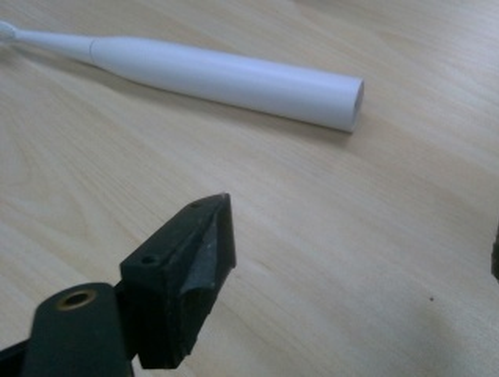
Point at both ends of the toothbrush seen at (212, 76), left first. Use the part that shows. (0, 28) and (359, 109)
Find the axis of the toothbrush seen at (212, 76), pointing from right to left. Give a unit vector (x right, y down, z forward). (-0.89, -0.25, 0.38)
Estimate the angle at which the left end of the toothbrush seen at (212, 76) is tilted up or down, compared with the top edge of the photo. 13° up.
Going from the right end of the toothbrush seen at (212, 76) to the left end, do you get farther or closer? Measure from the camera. Farther.
